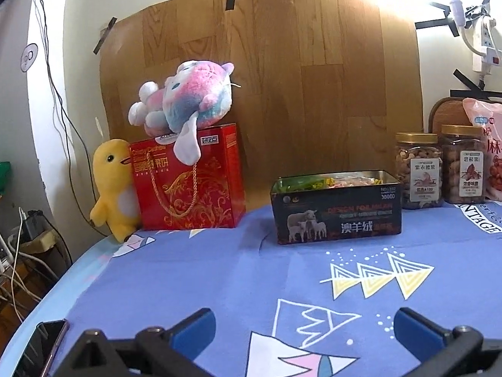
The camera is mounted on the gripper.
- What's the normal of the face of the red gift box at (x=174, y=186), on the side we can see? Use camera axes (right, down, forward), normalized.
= (-0.18, 0.26, -0.95)
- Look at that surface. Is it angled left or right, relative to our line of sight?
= Left.
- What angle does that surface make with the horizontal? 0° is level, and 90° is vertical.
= 86 deg.
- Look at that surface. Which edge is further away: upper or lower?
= Lower.
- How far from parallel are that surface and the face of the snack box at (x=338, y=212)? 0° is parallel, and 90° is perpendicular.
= 2 deg.
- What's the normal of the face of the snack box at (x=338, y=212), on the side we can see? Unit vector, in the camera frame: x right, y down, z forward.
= (-0.17, 0.23, -0.96)
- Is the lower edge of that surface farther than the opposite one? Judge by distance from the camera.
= Yes.
